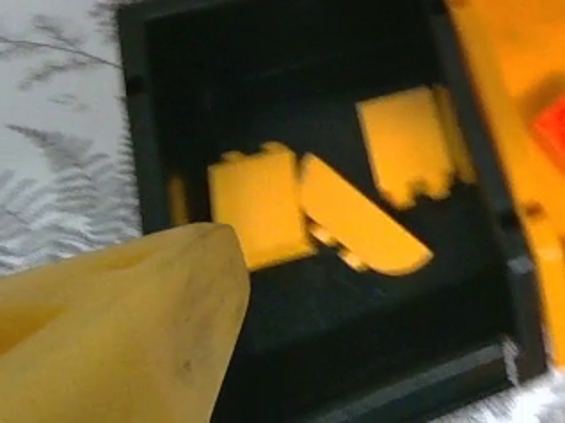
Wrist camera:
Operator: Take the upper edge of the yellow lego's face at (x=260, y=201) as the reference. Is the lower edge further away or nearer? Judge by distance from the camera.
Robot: Nearer
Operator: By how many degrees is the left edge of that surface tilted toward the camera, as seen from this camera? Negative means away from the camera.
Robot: -12
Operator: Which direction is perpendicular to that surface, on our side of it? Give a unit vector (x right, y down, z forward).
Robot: (-0.18, -0.18, -0.97)
